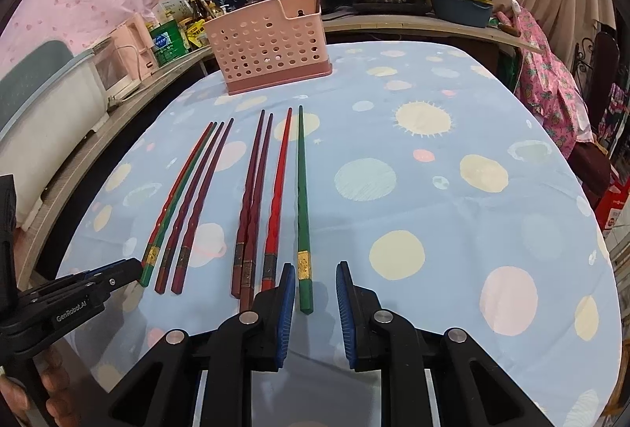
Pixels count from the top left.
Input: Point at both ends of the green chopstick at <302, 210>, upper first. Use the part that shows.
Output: <300, 105> and <306, 315>
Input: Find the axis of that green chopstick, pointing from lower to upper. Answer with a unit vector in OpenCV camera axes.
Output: x=-0.05, y=-0.78, z=0.62
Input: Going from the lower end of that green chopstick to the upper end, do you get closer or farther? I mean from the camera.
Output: Farther
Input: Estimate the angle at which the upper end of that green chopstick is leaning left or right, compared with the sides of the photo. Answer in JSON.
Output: {"direction": "left", "degrees": 2}
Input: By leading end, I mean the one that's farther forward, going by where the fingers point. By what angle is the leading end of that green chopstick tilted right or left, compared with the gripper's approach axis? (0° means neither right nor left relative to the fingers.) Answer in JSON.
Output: {"direction": "left", "degrees": 4}
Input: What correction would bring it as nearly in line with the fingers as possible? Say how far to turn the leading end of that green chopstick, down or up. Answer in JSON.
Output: {"turn": "down", "degrees": 36}
